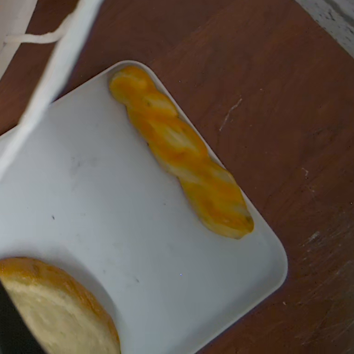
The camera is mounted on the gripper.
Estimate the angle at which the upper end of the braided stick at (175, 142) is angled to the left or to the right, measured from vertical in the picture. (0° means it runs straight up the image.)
Left by 36 deg

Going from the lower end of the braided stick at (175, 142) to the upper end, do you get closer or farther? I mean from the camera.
Closer

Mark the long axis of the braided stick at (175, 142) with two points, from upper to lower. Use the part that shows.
(121, 68) and (245, 237)

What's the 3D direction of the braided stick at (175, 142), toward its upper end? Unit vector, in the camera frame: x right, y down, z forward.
[-0.46, -0.84, -0.29]

